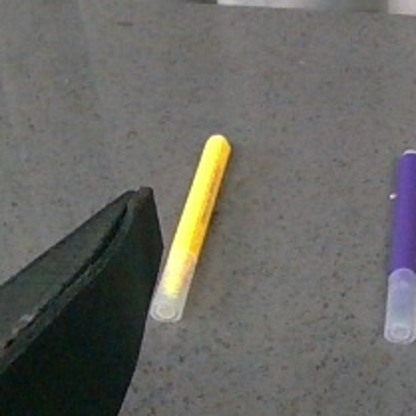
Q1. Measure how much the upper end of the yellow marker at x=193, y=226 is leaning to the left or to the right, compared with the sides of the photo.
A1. 18° right

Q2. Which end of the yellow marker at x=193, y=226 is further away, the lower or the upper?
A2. Upper

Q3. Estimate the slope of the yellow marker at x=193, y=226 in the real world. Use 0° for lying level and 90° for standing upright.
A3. 3°

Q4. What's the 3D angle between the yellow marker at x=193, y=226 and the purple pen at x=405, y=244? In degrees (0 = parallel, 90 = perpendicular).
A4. 2°

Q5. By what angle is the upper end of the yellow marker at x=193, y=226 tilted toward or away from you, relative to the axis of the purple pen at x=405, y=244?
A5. 1° away

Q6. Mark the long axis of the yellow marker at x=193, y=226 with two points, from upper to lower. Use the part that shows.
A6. x=222, y=136 and x=162, y=321

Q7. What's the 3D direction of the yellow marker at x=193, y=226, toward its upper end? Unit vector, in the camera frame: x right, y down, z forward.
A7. (0.21, -0.71, 0.67)

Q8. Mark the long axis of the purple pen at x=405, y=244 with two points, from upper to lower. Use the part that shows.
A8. x=411, y=150 and x=399, y=343

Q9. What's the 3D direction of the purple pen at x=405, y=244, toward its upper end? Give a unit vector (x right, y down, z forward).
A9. (0.23, -0.72, 0.66)

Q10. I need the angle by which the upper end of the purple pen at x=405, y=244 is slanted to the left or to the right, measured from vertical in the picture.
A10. 3° right

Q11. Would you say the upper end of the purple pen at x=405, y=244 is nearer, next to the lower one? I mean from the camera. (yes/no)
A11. No

